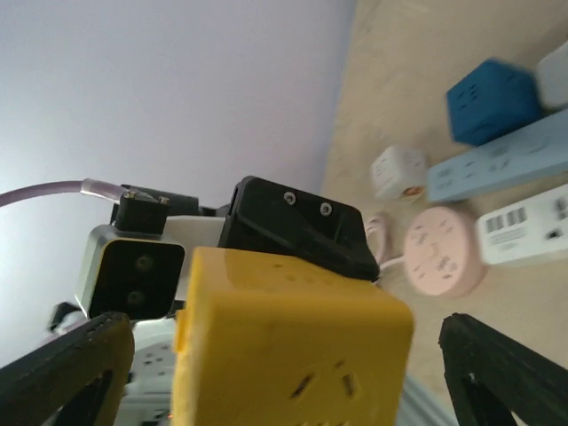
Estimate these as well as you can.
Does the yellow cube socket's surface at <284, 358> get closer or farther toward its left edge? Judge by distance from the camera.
closer
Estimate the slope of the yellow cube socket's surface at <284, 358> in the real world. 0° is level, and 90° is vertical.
89°
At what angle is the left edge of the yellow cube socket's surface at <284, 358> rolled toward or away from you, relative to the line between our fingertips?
toward by 16°
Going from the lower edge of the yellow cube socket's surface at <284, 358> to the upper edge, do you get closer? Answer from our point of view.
yes
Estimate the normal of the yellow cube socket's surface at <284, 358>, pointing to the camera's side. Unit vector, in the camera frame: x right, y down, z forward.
x=0.26, y=0.11, z=-0.96
